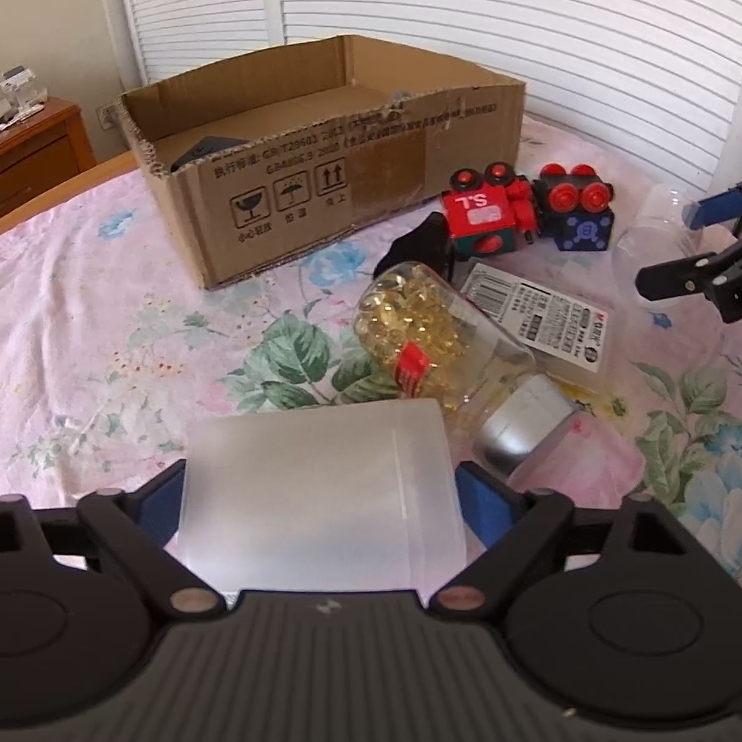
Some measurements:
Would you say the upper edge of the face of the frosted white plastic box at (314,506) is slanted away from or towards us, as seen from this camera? Away from us.
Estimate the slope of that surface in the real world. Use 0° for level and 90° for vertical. 5 deg.
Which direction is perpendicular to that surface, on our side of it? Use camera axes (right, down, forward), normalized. [0.00, -0.54, -0.84]
